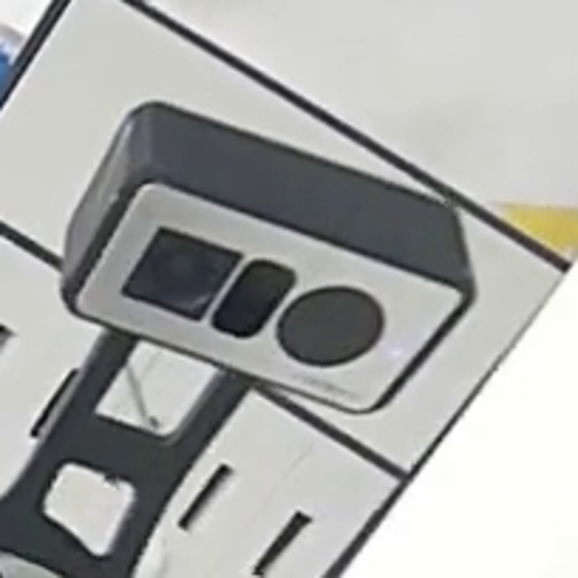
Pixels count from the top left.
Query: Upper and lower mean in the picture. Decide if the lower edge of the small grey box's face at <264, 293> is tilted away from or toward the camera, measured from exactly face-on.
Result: Away from the camera.
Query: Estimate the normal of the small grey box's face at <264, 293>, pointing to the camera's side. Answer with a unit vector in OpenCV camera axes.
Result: x=0.04, y=0.47, z=-0.88
